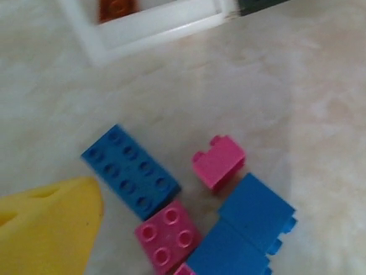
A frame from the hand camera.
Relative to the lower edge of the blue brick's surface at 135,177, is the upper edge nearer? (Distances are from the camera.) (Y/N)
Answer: N
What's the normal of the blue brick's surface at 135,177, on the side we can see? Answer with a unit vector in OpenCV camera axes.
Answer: [-0.16, -0.30, -0.94]
